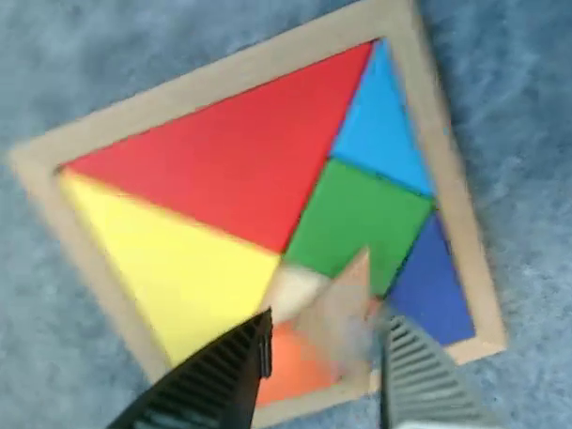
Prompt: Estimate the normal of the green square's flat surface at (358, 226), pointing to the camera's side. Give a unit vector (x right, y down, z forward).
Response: (-0.02, 0.39, -0.92)

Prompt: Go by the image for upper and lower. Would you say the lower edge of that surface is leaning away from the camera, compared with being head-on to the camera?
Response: Yes

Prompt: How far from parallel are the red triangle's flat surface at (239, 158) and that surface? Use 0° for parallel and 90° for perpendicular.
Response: 1 degree

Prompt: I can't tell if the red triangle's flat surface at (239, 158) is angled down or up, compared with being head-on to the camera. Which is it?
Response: Down

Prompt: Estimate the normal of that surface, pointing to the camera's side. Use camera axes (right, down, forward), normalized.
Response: (-0.04, 0.39, -0.92)

